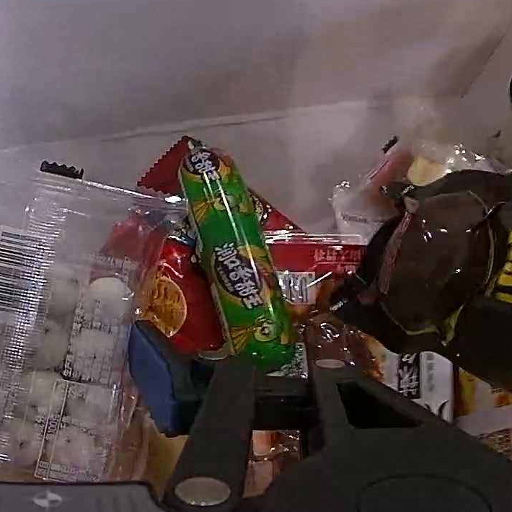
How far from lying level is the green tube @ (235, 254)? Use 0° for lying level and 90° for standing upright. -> 0 deg
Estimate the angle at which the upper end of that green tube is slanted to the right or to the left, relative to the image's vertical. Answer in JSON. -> {"direction": "left", "degrees": 17}
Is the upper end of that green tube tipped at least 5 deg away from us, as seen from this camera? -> yes
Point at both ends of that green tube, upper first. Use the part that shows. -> (196, 138) and (268, 372)
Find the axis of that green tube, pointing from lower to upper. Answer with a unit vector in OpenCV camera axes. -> x=-0.31, y=-0.92, z=0.23
